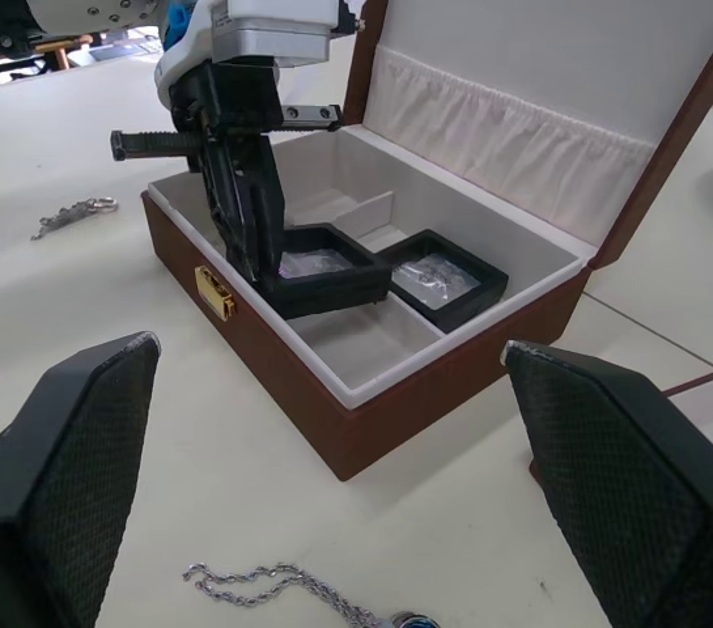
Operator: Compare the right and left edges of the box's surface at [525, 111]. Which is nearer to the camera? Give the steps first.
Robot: Normal (right, down, forward): (-0.75, 0.23, -0.62)
Result: The right edge.
